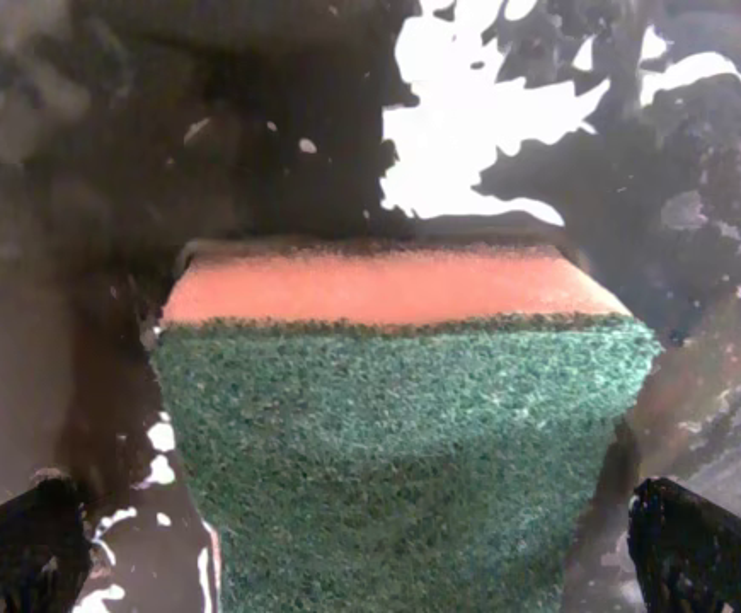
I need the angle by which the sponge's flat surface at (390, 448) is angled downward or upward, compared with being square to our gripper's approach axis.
Down by 2°

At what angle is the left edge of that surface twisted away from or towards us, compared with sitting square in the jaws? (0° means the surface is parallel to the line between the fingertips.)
Towards by 3°

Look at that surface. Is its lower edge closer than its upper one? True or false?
False

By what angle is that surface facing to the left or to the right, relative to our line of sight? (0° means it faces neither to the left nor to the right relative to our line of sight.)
Right by 8°

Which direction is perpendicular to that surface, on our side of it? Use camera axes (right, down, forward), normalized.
(0.07, 0.47, -0.88)

